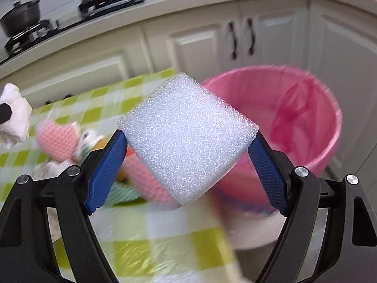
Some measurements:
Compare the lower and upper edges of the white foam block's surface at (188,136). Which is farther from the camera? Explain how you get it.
Normal (right, down, forward): x=-0.09, y=-0.36, z=-0.93
Result: Upper
